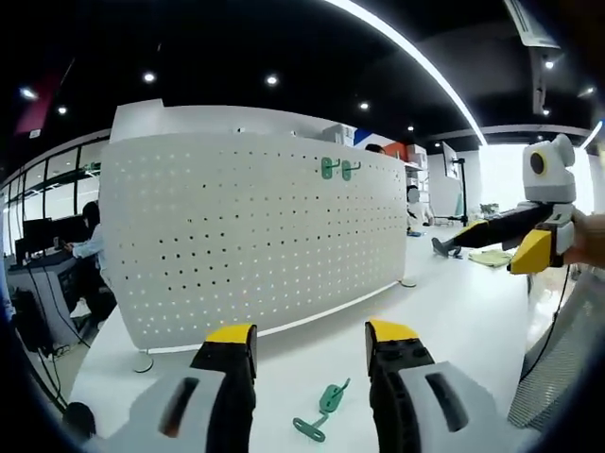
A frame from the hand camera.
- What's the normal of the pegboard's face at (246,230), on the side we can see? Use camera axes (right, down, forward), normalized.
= [0.48, 0.08, -0.87]
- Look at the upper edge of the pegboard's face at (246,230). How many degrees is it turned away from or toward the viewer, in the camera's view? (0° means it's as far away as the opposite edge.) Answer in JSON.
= {"direction": "toward", "degrees": 6}
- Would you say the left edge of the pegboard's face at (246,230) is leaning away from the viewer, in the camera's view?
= No
